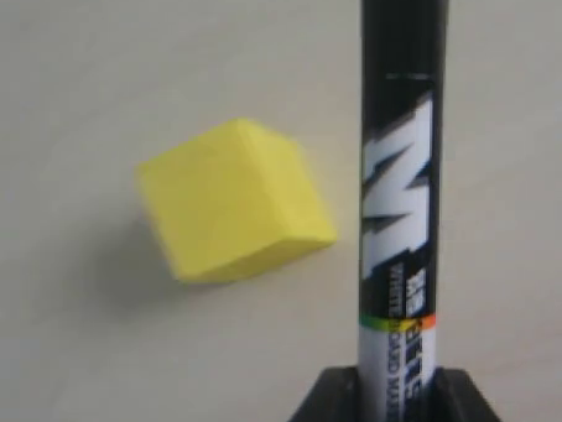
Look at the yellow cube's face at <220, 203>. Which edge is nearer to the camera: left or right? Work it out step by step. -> Normal (right, down, forward): (-0.42, -0.09, -0.90)
Result: the right edge
